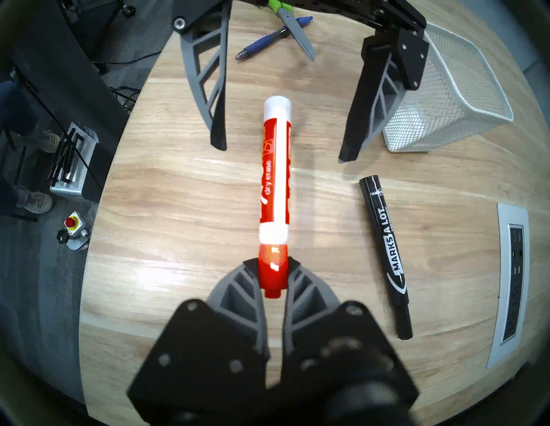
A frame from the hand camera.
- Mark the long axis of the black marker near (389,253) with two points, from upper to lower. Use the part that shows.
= (368,176) and (405,339)
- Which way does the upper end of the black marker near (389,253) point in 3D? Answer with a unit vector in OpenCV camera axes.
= [-0.21, -0.97, 0.12]
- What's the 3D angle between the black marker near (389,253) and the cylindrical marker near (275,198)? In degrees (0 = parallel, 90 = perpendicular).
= 15°
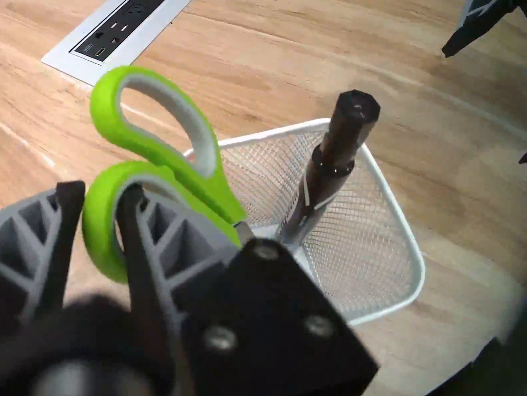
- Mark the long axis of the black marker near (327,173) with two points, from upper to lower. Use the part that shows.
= (365,92) and (285,249)
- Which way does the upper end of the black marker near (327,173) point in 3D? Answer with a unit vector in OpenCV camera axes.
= [0.13, -0.43, -0.89]
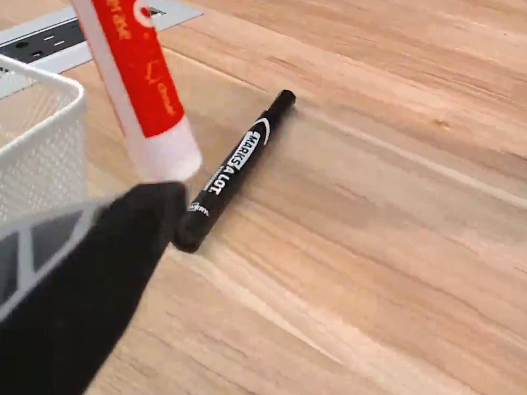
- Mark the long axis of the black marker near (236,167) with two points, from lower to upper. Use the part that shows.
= (178,248) and (291,91)
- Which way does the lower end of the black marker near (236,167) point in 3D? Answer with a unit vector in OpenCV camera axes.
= [-0.38, 0.63, -0.67]
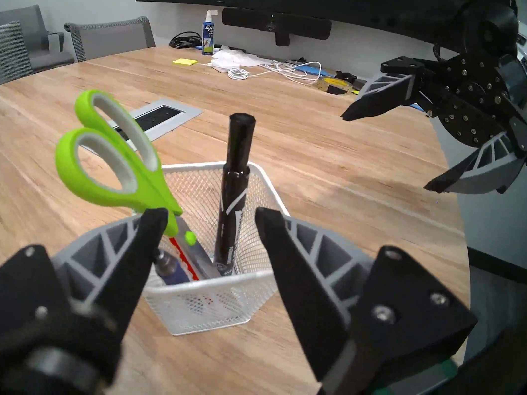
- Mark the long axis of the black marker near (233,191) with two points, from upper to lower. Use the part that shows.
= (243,113) and (222,275)
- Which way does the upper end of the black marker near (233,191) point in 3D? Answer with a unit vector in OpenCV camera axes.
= [0.17, -0.75, -0.63]
